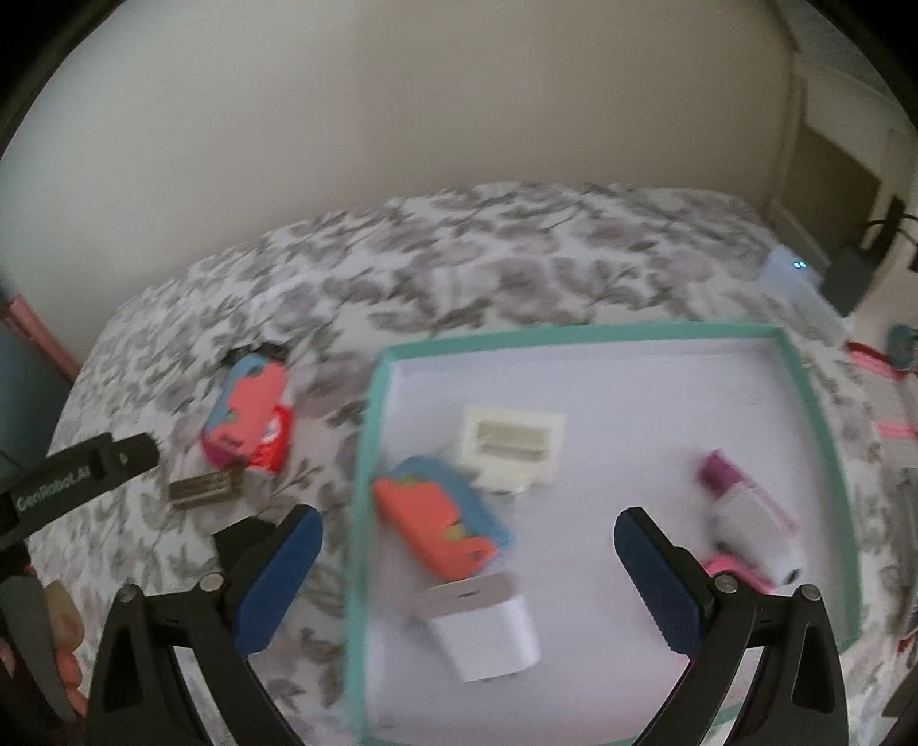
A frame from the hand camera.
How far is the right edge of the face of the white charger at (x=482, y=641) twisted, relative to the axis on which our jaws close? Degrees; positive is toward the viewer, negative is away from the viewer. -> -2
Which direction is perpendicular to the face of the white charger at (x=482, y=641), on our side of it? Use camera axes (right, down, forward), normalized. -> (0.01, -0.13, -0.99)
